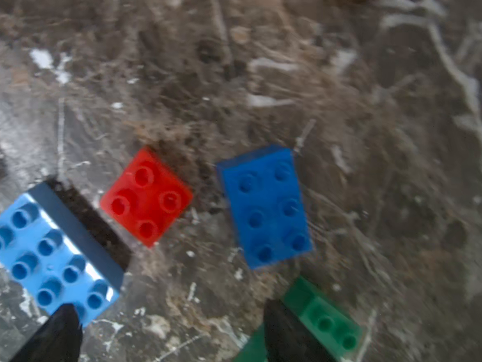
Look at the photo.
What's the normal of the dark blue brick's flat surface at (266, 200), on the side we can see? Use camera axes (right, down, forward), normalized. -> (0.24, 0.19, -0.95)
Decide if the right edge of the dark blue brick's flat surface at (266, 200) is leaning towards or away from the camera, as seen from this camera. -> Away
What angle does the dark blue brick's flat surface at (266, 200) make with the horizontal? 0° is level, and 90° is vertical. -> 3 deg
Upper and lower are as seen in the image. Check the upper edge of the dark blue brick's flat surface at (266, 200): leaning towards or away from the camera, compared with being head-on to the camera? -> Towards
